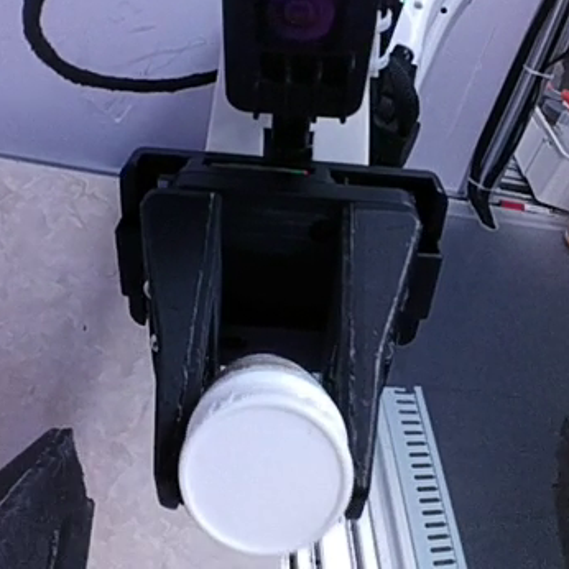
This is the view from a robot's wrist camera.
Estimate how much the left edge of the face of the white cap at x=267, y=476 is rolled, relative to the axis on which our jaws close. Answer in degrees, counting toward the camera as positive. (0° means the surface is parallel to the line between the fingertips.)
2
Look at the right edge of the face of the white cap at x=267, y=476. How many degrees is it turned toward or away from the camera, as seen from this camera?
3° toward
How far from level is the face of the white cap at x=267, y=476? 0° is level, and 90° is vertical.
46°
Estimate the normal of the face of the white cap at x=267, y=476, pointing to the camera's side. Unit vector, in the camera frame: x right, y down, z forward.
x=-0.02, y=-0.03, z=-1.00
